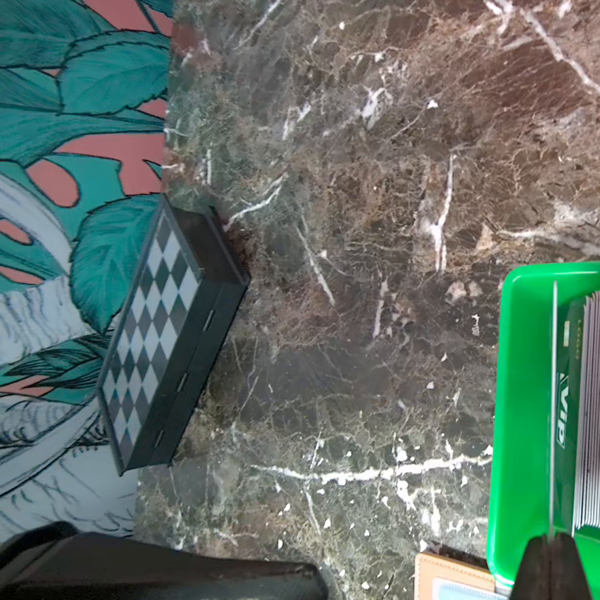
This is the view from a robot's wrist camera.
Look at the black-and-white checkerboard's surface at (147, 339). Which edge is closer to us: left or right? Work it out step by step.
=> Normal (right, down, forward): [-0.87, -0.10, -0.48]
Result: right
